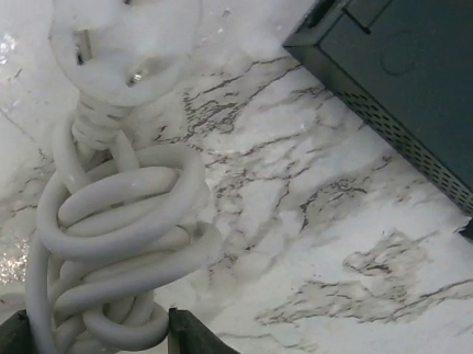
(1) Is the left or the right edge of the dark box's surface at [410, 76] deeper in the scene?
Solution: right
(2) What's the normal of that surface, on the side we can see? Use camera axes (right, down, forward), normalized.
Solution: (0.23, 0.25, -0.94)
